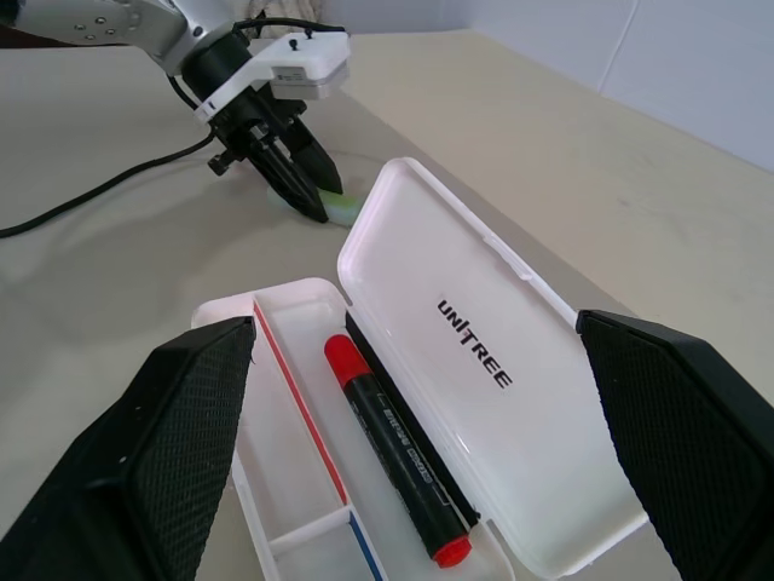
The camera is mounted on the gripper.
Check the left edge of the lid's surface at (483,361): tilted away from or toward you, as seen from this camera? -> away
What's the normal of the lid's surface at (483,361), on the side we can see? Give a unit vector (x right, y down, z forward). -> [-0.74, -0.01, -0.67]
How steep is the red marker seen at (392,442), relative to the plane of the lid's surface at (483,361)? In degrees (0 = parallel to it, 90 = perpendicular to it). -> 2 degrees
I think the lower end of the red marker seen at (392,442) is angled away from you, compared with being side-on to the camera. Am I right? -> no
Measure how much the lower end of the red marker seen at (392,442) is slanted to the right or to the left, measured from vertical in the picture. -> right by 30 degrees
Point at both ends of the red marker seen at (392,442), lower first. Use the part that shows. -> (460,561) and (332,337)
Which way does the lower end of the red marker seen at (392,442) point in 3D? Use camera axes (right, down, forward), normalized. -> [0.47, 0.65, -0.59]
